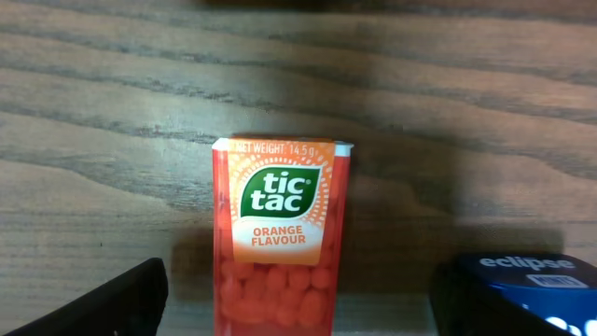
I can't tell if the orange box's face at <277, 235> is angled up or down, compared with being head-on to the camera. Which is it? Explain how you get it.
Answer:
Normal (right, down, forward): (0.05, 0.18, -0.98)
Result: Down
